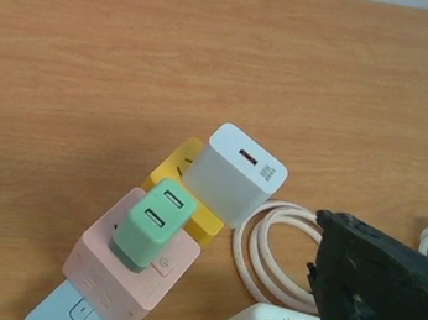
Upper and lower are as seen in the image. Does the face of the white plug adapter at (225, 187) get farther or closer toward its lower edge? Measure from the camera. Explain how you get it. Normal (right, down, forward): x=-0.50, y=0.54, z=-0.68
Result: farther
